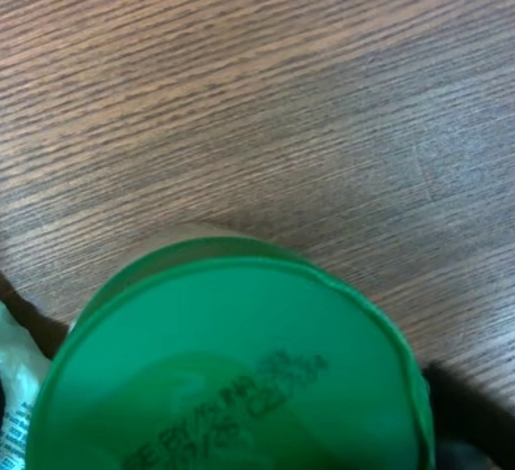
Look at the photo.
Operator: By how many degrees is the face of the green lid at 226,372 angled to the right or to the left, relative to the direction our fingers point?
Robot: right by 2°
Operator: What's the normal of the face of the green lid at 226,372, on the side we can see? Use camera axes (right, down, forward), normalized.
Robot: (0.14, 0.06, -0.99)
